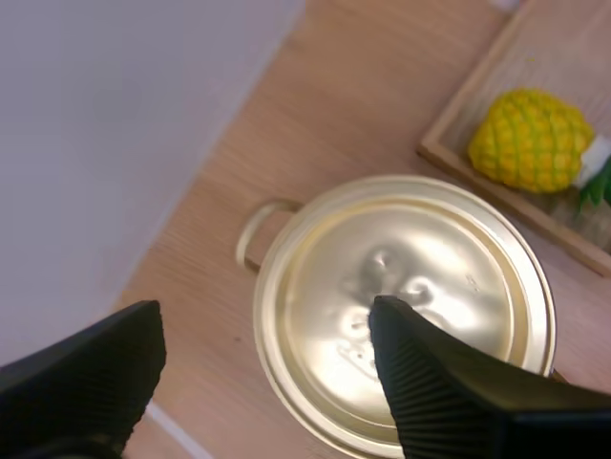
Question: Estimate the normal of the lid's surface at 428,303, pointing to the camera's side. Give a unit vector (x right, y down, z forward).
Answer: (-0.24, -0.02, -0.97)

